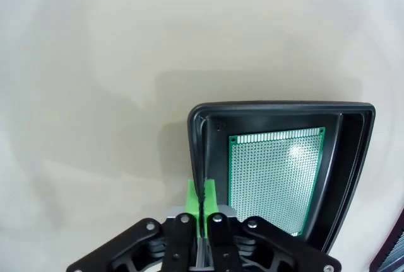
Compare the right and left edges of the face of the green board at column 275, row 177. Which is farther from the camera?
right
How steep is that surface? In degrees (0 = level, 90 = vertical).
0 degrees
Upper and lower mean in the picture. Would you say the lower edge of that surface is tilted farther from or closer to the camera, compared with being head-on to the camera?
farther
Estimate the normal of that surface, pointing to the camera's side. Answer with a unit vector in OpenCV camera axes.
[0.11, 0.37, -0.92]
